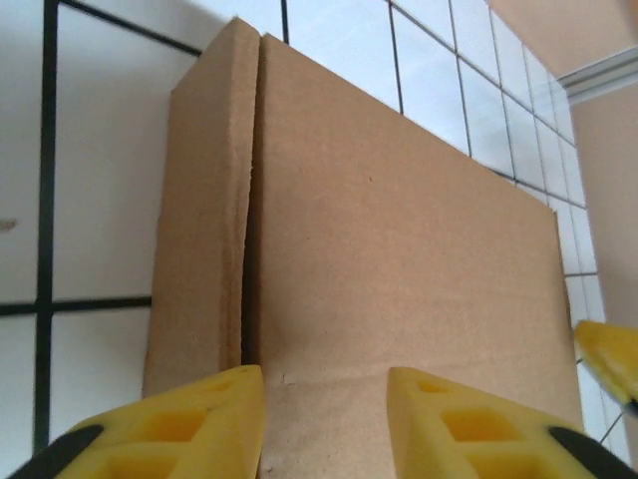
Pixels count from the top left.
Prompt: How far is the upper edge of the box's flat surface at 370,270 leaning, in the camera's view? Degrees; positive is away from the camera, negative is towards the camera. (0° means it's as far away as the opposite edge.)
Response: 10

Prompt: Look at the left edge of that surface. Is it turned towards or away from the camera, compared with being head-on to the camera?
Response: towards

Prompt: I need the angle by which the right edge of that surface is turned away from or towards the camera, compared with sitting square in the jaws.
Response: away by 44°

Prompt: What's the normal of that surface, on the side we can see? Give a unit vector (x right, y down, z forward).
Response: [0.69, -0.16, -0.70]

